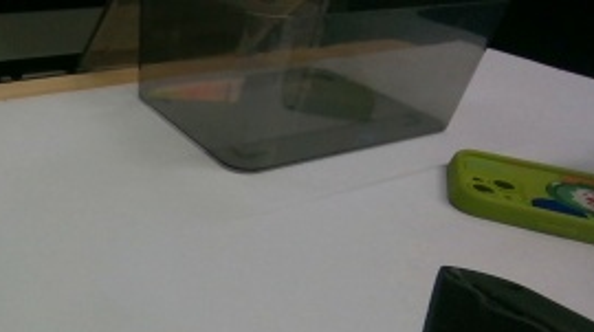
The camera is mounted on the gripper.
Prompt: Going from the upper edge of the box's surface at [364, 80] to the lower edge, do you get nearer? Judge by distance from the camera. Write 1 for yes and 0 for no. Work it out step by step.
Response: Normal (right, down, forward): [0.65, 0.47, -0.60]
Result: 0

